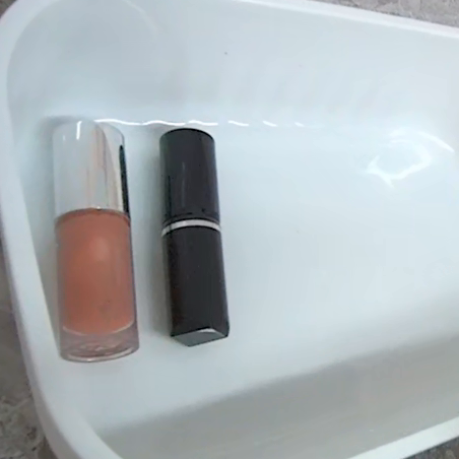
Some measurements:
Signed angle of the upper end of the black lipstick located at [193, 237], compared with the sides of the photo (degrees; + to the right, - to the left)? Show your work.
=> Ends: upper [187, 129]; lower [199, 344]
Result: -3
